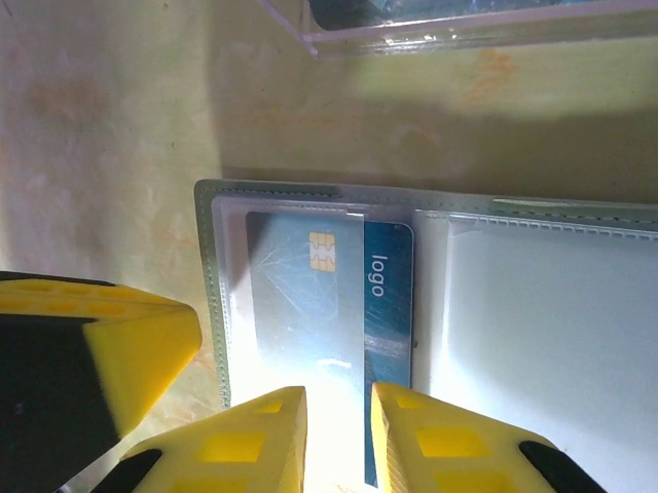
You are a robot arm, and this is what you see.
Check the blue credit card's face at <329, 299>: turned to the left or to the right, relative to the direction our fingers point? To the left.
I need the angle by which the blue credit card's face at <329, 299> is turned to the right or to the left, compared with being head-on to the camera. To the left by 34 deg.
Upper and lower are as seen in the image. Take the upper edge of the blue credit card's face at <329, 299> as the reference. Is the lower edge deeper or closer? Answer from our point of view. Deeper.
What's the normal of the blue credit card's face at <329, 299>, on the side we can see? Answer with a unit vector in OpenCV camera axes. (-0.53, 0.24, -0.82)
